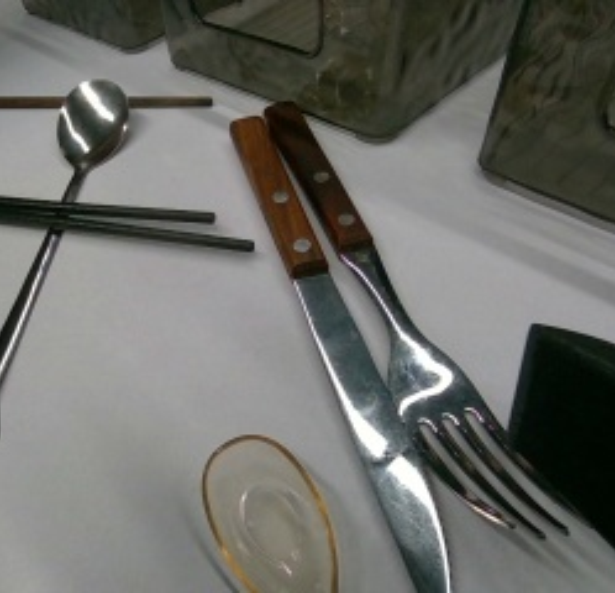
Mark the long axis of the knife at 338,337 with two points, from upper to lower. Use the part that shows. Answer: 243,117 and 446,592
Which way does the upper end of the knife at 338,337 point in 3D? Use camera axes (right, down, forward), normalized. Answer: (-0.30, -0.76, 0.58)
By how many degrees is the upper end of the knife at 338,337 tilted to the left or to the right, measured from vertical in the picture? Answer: To the left by 23°.
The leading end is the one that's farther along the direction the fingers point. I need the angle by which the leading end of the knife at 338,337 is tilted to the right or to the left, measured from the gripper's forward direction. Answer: To the left by 12°.
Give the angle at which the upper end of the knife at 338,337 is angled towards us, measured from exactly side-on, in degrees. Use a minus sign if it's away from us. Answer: -37
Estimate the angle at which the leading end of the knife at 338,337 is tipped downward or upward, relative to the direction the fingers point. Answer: Upward by 32°.
